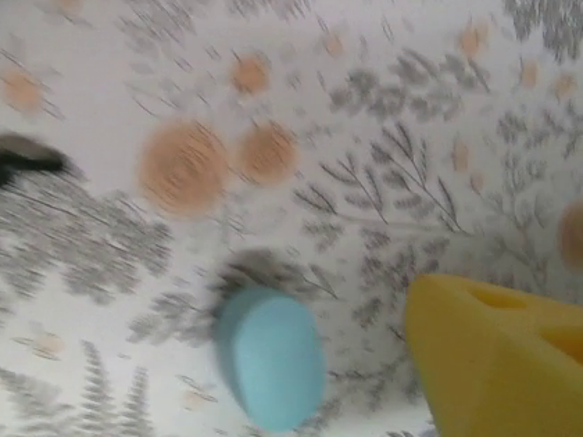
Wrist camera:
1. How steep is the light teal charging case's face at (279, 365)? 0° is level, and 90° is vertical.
1°
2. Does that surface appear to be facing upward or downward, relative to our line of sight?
down
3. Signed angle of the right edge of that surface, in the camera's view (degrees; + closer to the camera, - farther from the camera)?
-32
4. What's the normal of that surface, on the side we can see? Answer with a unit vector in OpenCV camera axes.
[0.53, 0.17, -0.83]
